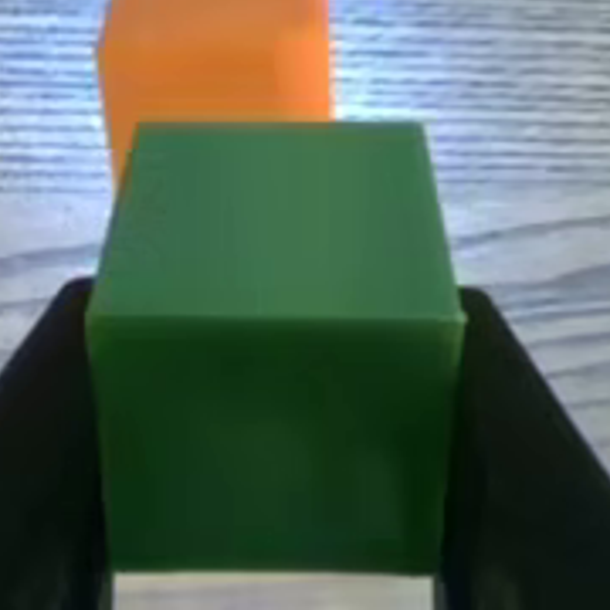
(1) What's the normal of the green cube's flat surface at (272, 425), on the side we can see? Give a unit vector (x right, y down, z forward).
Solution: (0.02, 0.47, -0.88)
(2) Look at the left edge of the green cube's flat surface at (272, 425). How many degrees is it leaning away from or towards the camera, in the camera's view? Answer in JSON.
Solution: {"direction": "none", "degrees": 0}
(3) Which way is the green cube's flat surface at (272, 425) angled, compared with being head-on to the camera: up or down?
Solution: Down
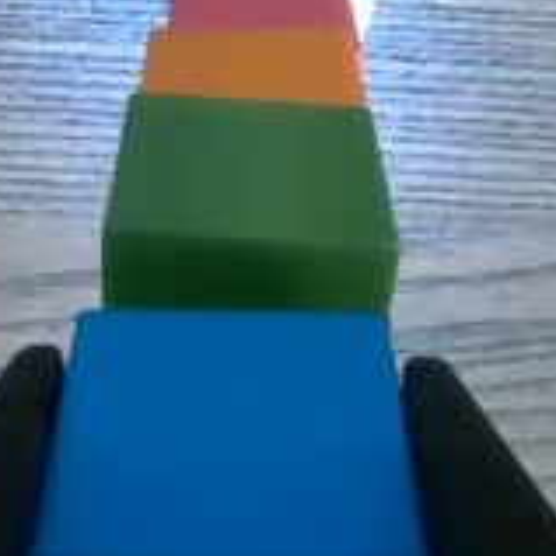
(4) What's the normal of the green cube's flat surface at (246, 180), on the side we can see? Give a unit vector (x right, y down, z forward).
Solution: (0.08, -0.74, -0.66)
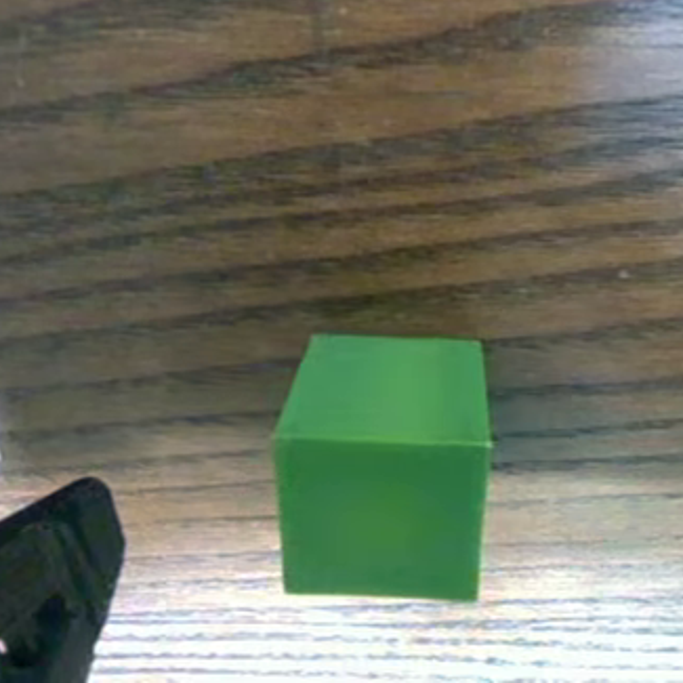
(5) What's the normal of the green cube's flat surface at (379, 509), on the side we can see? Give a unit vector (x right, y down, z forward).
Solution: (-0.13, 0.42, -0.90)
